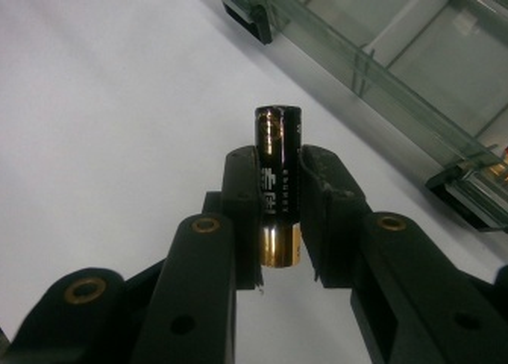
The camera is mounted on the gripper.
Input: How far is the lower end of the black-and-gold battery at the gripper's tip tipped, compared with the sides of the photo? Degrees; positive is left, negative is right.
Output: -3
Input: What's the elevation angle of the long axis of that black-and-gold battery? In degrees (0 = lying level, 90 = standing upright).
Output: 12°
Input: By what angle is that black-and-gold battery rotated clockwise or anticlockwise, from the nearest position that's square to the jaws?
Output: 3° anticlockwise
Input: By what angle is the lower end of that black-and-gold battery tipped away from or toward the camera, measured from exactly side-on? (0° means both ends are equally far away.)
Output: 7° away
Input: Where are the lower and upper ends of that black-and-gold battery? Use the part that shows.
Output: (283, 266) and (275, 106)
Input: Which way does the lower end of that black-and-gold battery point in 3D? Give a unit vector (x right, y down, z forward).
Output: [0.05, 0.99, 0.10]
